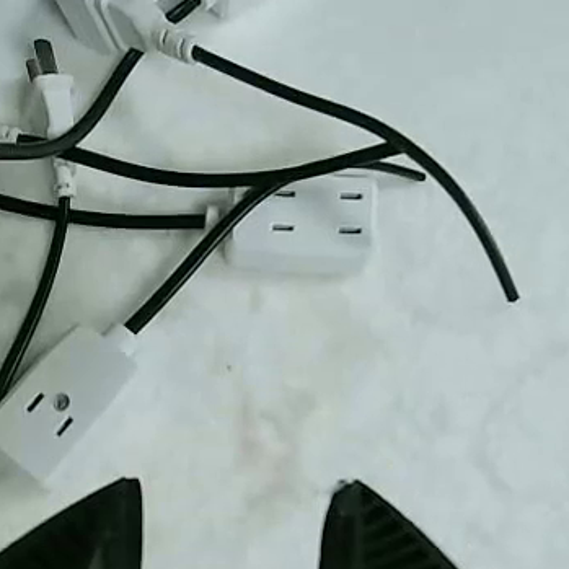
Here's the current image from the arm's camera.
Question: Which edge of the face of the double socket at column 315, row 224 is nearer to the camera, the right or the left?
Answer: The left edge.

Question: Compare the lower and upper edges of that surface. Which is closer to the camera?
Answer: The lower edge.

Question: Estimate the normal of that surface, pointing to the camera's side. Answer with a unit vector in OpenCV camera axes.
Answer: (0.10, -0.27, -0.96)

